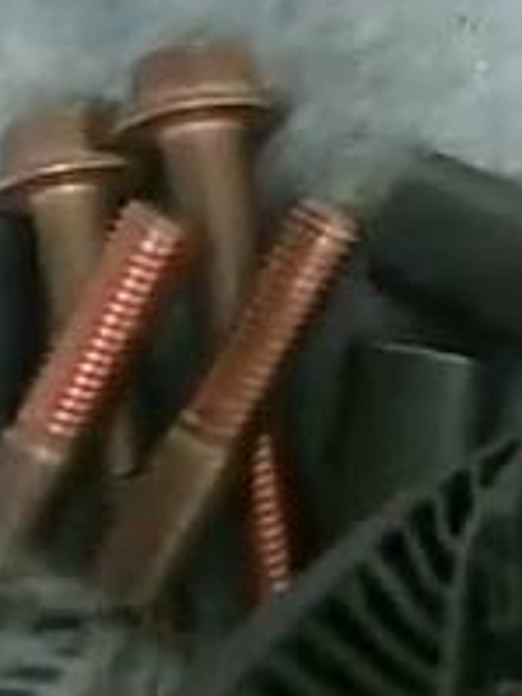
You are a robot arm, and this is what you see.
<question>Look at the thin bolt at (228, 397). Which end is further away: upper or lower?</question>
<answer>lower</answer>
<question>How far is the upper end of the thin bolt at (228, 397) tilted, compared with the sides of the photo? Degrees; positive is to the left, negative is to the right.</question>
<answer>-30</answer>
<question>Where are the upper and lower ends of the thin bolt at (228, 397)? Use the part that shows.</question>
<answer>(335, 208) and (113, 601)</answer>
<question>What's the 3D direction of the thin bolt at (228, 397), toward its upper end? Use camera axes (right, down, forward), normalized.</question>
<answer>(0.46, -0.88, -0.10)</answer>
